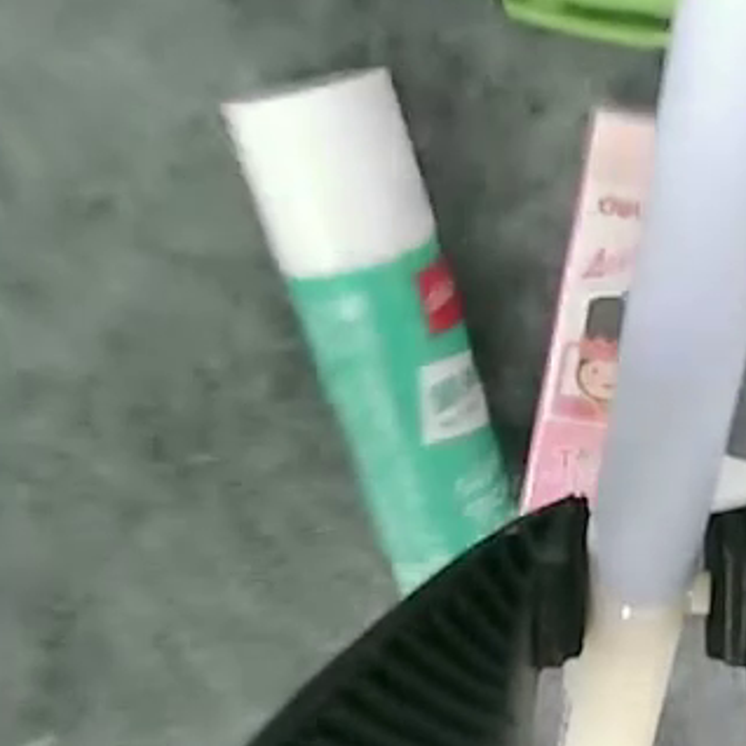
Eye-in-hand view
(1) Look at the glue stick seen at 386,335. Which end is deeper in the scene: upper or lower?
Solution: the lower end
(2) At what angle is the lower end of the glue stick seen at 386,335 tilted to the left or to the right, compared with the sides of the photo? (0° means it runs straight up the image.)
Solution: to the right by 17°
